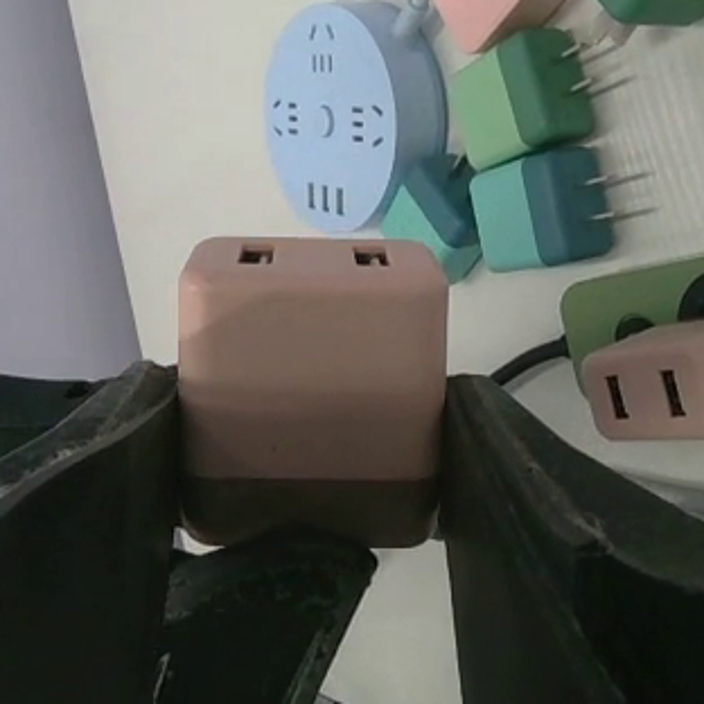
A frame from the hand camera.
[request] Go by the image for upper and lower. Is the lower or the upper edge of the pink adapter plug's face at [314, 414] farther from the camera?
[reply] the lower edge
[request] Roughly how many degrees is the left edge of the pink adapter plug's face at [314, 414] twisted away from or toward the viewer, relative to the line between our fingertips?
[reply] 1° away from the viewer
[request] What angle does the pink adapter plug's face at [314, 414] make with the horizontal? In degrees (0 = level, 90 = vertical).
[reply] 54°
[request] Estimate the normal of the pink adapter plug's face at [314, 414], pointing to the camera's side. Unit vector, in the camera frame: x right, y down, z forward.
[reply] (0.01, 0.32, -0.95)
